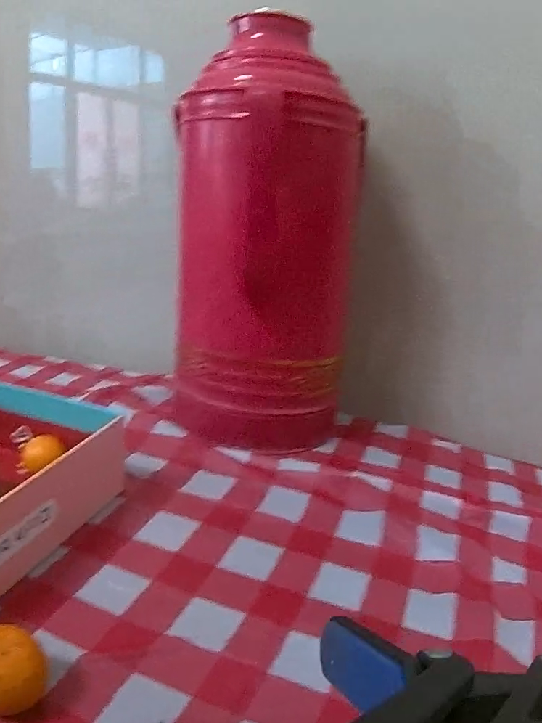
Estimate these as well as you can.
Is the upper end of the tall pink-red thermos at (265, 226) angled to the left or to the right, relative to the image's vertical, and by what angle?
2° right
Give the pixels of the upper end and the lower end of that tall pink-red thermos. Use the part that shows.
(264, 8) and (252, 449)
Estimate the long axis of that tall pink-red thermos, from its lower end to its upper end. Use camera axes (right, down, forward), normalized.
(0.08, -0.95, -0.30)
